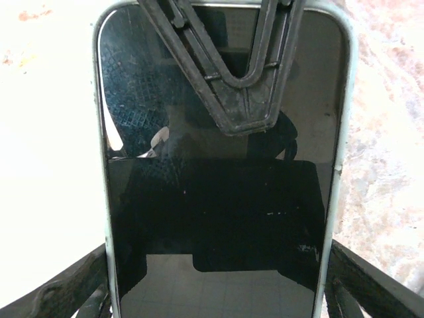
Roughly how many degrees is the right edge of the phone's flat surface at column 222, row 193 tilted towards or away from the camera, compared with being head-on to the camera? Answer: 3° away from the camera
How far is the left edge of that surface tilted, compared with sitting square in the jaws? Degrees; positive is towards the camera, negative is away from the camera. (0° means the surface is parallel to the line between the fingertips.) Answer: 2
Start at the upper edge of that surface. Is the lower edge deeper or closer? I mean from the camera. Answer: deeper
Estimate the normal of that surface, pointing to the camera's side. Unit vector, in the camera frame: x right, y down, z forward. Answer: [0.00, 0.18, -0.98]
